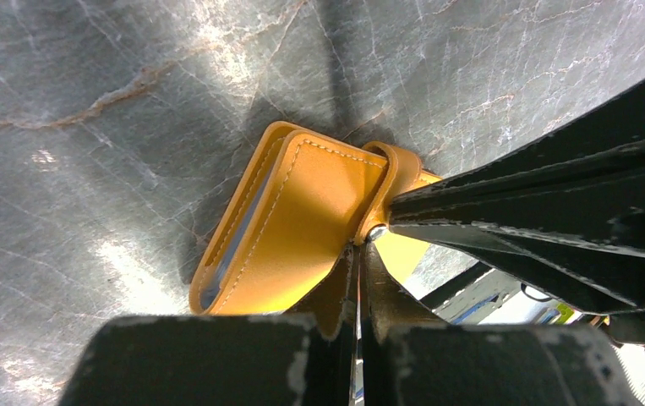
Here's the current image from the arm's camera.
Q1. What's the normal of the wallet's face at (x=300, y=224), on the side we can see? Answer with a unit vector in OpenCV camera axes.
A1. x=0.50, y=0.51, z=-0.70

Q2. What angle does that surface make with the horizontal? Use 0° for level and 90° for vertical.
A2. 5 degrees

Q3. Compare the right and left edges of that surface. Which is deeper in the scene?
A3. right

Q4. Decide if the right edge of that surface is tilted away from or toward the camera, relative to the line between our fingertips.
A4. away

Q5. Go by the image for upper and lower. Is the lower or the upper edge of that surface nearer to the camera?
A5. upper

